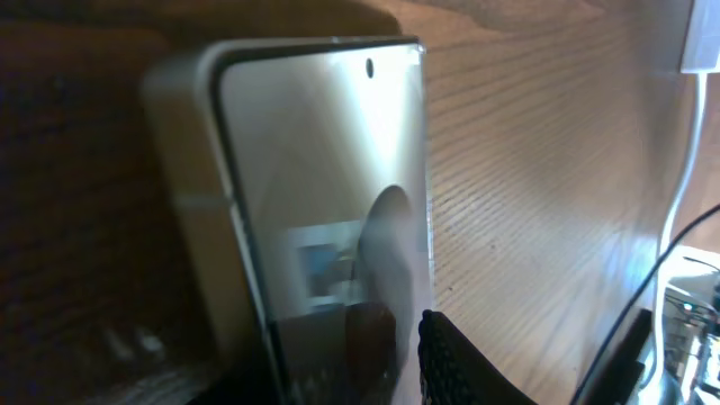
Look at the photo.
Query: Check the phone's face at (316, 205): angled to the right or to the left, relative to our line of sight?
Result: right
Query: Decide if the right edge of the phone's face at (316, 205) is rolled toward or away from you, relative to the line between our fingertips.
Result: away
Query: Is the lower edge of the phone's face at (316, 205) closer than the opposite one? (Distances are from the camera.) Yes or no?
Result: no
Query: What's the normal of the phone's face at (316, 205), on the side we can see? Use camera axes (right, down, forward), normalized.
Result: [0.71, 0.13, -0.69]
